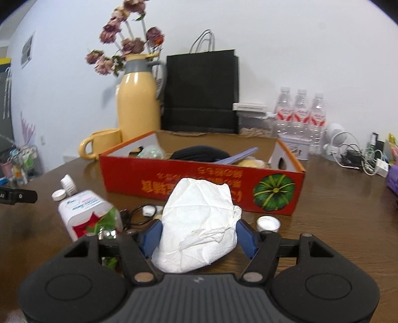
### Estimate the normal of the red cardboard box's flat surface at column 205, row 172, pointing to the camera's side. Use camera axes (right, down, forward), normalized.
x=-0.23, y=0.36, z=-0.91

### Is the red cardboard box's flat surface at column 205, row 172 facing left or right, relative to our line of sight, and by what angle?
13° left

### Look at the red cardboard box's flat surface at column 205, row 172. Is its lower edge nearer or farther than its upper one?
farther

